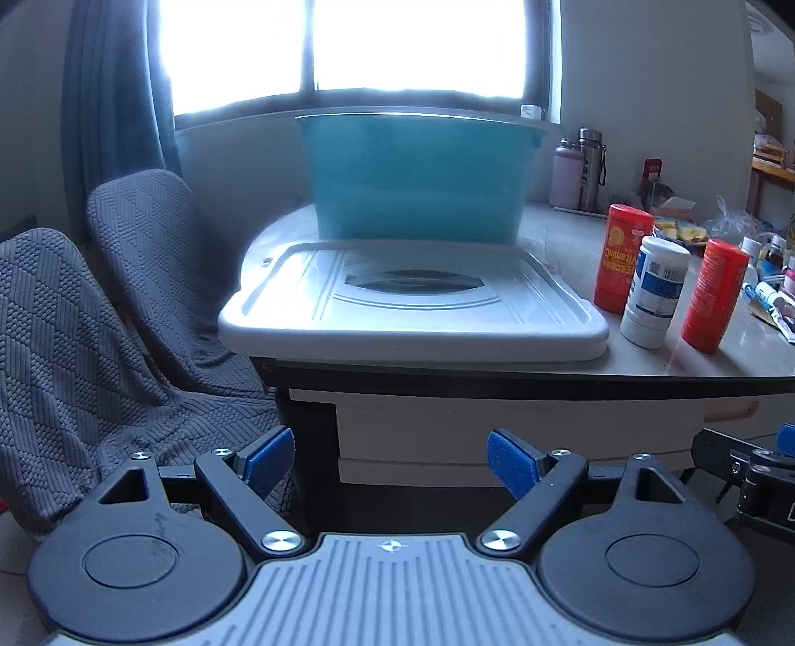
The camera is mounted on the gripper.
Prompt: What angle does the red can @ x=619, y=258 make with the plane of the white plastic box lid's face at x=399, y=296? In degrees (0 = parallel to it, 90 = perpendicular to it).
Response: 88°.

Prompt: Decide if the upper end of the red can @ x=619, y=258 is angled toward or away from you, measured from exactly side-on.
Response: Toward.

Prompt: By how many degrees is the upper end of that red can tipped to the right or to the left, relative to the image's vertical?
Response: 14° right.

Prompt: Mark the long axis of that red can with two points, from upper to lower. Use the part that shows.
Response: x=630, y=206 and x=605, y=310

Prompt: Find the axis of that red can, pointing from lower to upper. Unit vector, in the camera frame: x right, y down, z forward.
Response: (0.03, -0.87, -0.48)

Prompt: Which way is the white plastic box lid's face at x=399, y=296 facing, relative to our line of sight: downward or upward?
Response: Up.

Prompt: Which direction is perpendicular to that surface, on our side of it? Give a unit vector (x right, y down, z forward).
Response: (0.03, -0.89, -0.46)

